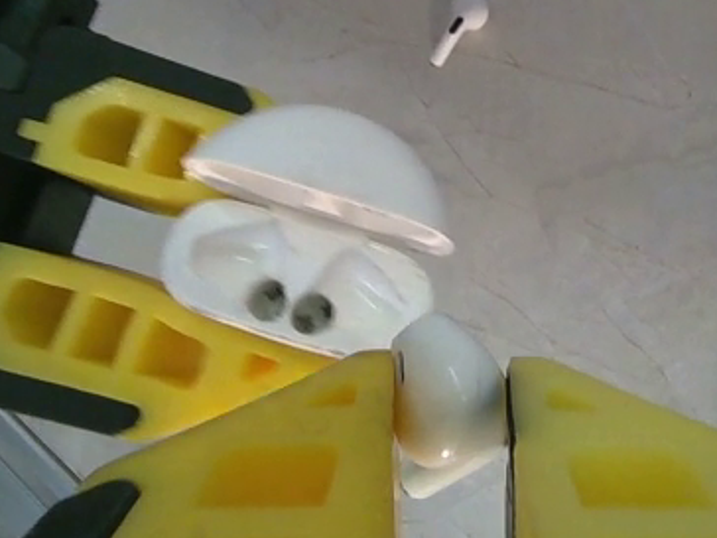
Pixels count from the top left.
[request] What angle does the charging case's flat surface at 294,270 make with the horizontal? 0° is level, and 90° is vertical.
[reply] 22°
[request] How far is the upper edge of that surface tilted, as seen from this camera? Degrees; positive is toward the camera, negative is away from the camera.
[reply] 2
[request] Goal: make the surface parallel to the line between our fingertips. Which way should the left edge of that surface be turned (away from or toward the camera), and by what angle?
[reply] Turn it 3° away from the camera
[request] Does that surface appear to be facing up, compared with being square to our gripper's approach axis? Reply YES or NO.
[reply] YES
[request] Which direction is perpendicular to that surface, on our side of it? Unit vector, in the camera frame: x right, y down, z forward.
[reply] (-0.07, 0.04, -1.00)
